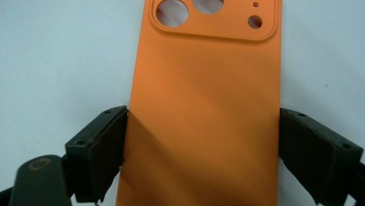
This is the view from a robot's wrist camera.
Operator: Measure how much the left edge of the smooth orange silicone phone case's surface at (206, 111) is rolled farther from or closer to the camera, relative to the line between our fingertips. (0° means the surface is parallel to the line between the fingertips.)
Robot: Farther by 1°.
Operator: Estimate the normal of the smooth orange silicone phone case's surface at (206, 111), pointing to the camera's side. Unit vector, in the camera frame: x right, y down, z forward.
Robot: (-0.02, -0.15, -0.99)
